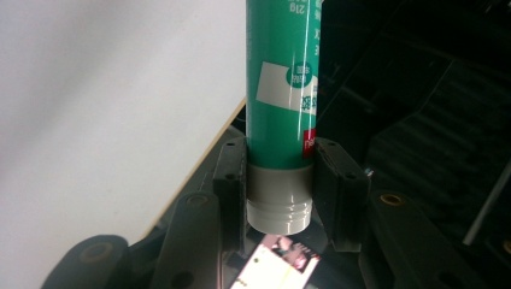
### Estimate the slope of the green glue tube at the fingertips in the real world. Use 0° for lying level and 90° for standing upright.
30°

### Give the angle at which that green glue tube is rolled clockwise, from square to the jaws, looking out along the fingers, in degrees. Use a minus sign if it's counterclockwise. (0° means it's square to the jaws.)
0

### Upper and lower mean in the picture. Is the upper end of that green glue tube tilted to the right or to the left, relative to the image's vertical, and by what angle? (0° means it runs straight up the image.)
2° to the right

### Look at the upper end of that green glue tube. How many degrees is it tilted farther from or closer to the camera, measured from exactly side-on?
13° closer to the camera

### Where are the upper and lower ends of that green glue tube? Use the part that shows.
(284, 0) and (278, 234)

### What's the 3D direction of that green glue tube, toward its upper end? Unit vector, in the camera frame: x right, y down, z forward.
(0.00, -0.96, -0.27)

